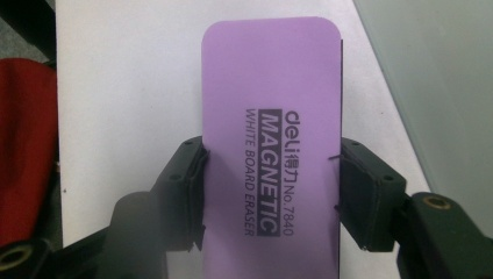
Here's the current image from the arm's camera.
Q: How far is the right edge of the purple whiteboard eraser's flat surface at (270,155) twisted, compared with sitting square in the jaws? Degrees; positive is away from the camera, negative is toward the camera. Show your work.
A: Normal (right, down, forward): x=-0.12, y=-0.01, z=-0.99
Line between the fingertips: x=1.00, y=0.01, z=0.01
Result: -8
